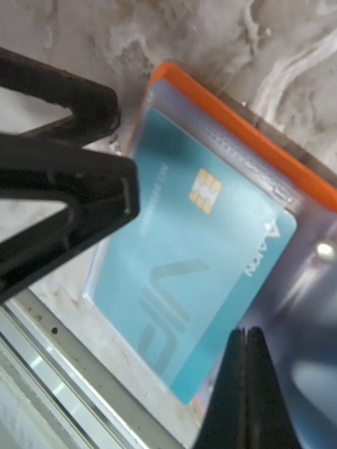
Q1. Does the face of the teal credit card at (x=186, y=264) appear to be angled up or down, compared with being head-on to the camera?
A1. Down

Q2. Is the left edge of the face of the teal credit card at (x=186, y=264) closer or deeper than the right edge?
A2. Deeper

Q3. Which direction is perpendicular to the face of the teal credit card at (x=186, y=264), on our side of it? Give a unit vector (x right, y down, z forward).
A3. (-0.62, 0.35, -0.70)

